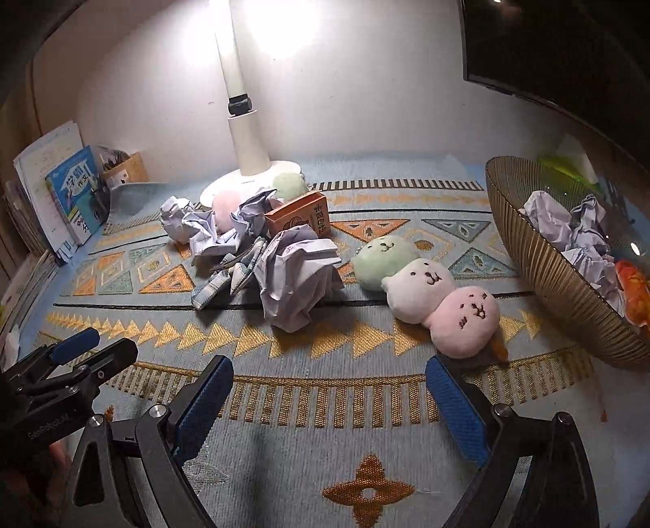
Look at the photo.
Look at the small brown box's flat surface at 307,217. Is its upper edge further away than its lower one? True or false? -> False.
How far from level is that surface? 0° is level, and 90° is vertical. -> 88°.
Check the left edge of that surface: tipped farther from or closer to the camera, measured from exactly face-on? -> Closer to the camera.
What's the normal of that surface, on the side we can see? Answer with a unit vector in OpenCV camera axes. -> x=0.62, y=0.43, z=-0.65
